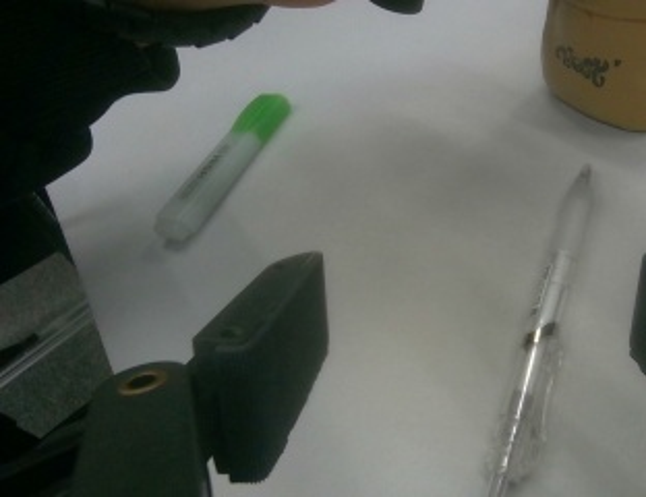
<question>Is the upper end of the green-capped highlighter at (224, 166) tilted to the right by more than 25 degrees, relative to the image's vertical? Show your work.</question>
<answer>Ends: upper (280, 93); lower (167, 243)
Result: Yep</answer>
